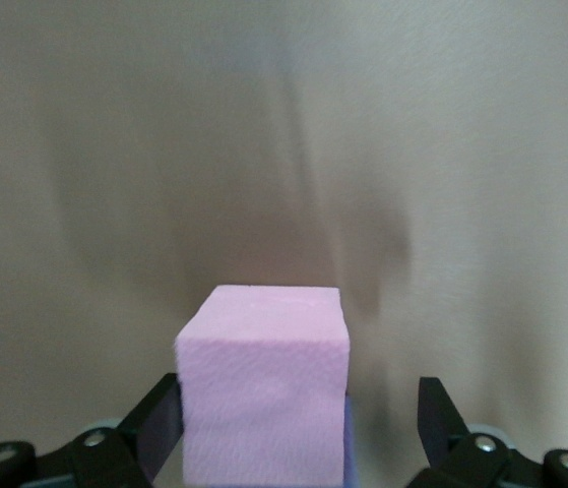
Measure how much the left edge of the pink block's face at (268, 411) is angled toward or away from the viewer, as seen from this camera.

10° away

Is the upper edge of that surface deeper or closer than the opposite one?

closer

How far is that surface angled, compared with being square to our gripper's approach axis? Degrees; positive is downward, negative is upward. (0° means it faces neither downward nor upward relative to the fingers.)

5

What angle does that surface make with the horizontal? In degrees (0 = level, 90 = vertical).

2°

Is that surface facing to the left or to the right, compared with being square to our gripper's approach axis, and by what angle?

1° left

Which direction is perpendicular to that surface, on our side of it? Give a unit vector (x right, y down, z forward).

x=-0.12, y=0.17, z=-0.98

